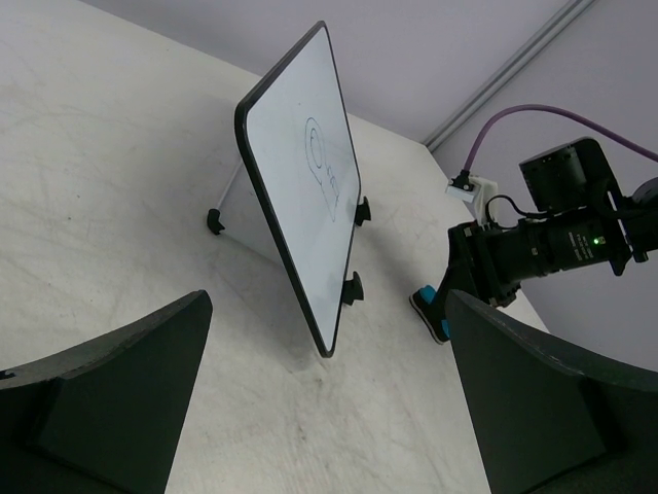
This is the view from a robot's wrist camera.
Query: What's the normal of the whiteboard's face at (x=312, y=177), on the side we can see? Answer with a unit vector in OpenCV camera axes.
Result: (0.96, -0.10, -0.25)
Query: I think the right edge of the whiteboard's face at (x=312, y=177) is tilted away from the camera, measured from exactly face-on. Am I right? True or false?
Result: true
